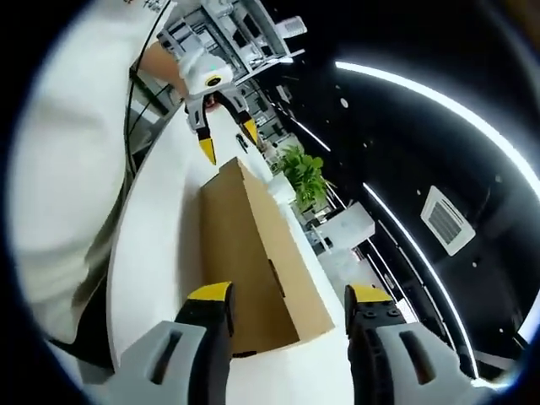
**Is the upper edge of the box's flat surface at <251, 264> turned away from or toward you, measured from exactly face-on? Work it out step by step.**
Normal (right, down, forward): [-0.55, -0.50, -0.67]
Result: away from me

